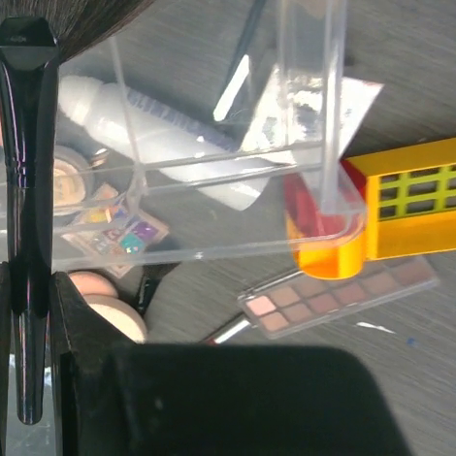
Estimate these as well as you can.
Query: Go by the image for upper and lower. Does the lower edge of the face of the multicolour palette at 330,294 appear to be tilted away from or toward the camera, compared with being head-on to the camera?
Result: away from the camera
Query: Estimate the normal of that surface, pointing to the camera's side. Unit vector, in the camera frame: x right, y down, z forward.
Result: [0.02, 0.52, -0.85]
